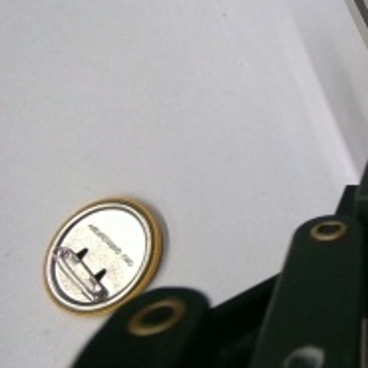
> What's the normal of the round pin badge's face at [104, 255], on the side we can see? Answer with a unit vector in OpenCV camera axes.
[-0.52, -0.26, -0.81]
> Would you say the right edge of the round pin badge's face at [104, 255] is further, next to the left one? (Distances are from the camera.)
No.
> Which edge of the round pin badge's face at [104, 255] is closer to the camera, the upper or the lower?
Lower.
